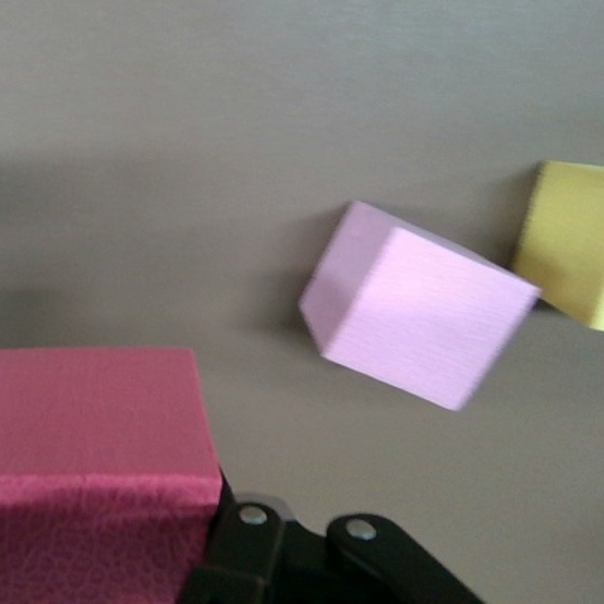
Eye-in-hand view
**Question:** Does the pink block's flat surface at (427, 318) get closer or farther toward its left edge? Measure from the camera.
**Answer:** closer

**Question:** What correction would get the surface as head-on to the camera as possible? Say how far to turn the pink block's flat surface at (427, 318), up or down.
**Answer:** turn it up by 24°

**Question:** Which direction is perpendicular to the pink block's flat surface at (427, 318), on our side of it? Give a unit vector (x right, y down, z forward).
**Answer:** x=0.15, y=0.36, z=-0.92

